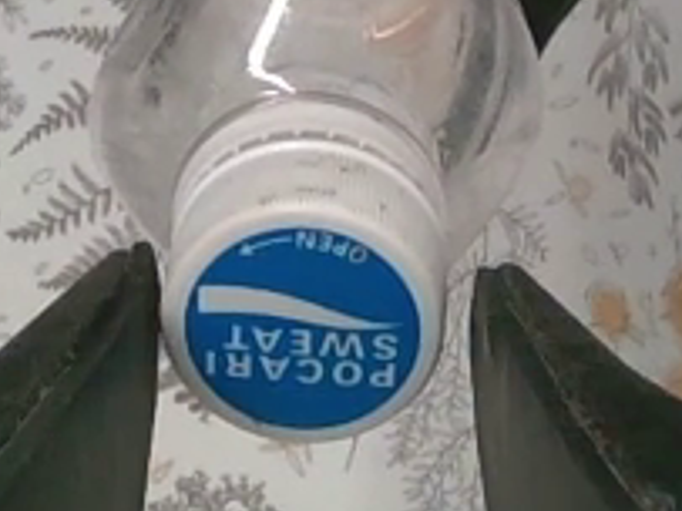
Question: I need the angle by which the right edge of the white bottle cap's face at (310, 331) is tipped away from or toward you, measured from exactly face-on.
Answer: away by 2°

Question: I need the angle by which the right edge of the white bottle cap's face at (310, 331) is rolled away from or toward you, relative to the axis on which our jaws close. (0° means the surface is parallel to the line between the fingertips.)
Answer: away by 3°

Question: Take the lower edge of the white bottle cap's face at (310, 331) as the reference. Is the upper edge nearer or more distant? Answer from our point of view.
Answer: nearer

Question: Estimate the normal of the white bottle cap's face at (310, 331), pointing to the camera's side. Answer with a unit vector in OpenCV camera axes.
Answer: (0.05, 0.42, -0.91)

